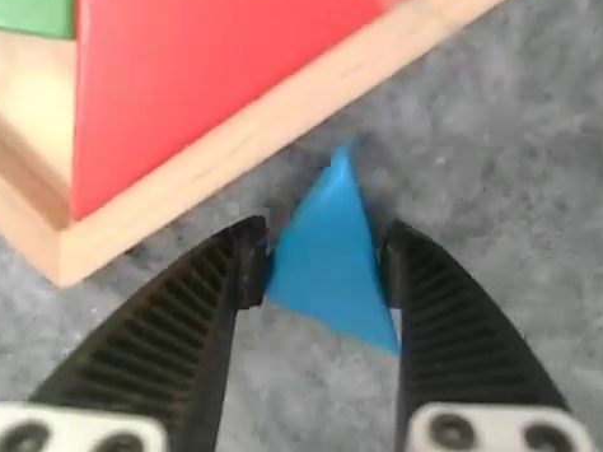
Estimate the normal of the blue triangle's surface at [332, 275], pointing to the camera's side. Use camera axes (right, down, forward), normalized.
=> (-0.13, 0.54, -0.83)
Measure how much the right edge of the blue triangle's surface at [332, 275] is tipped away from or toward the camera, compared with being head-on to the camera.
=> 6° toward
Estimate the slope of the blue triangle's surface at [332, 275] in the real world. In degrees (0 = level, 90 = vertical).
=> 10°
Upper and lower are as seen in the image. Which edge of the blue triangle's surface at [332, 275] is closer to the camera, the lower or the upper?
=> upper
